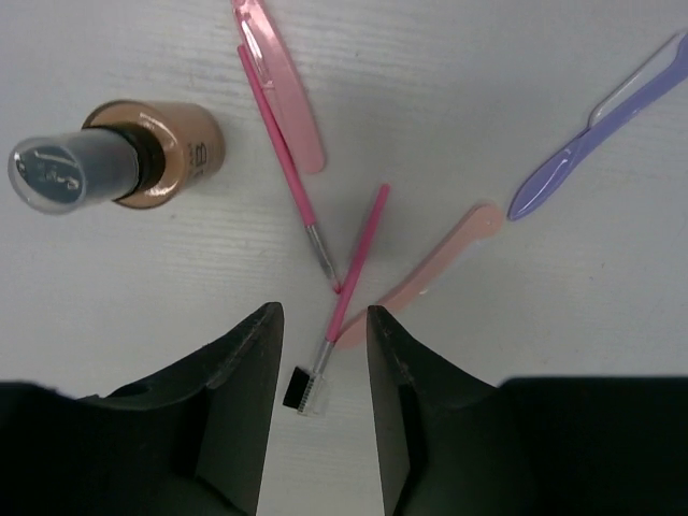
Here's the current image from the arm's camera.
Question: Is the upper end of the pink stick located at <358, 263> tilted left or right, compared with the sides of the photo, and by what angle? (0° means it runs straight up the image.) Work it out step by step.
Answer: Ends: upper <387, 184>; lower <329, 341>
Result: right by 20 degrees

